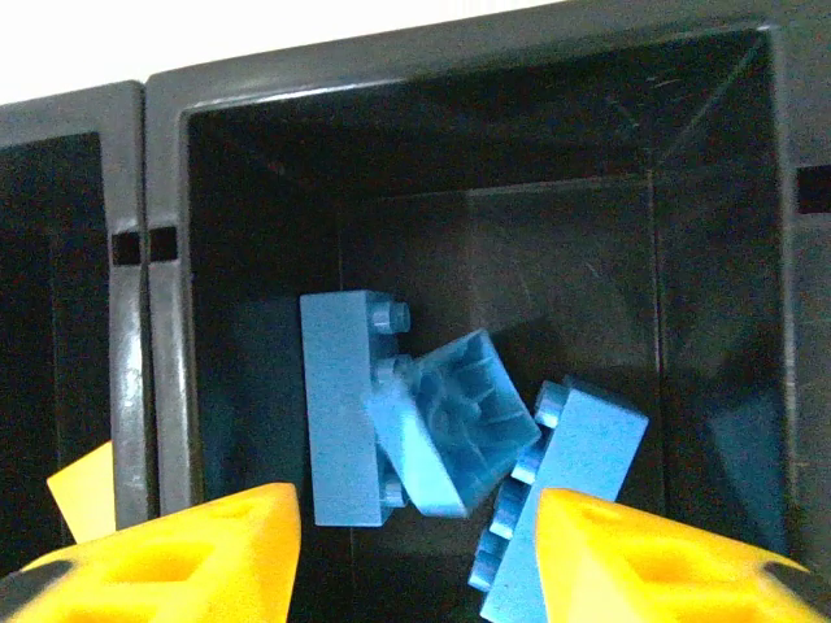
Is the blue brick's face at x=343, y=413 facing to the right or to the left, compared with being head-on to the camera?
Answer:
left
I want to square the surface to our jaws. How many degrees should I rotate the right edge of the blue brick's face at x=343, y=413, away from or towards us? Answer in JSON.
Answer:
{"turn": "away", "degrees": 10}
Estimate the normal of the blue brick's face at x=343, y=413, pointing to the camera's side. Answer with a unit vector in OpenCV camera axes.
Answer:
(-0.19, -0.02, -0.98)
